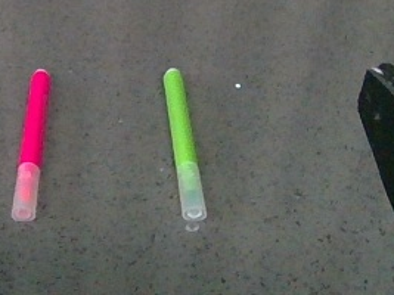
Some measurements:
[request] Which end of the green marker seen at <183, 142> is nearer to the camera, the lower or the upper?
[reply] Lower.
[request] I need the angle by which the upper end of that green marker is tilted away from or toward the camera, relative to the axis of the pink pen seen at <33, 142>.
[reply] Away by 1 deg.
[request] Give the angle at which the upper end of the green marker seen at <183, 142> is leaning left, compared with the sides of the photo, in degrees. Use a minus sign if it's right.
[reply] 9
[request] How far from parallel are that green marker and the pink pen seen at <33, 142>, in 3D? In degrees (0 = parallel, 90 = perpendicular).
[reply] 1 deg.
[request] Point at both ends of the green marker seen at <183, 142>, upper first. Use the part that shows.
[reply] <171, 68> and <195, 221>
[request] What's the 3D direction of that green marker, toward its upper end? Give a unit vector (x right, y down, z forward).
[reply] [-0.11, -0.73, 0.68]
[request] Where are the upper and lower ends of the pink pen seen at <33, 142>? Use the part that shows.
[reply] <42, 69> and <22, 221>
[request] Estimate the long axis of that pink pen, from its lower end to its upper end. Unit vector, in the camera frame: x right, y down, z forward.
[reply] [-0.11, -0.74, 0.66]
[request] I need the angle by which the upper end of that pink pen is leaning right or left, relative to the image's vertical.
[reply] Right by 8 deg.
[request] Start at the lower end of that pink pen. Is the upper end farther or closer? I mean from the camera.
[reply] Farther.
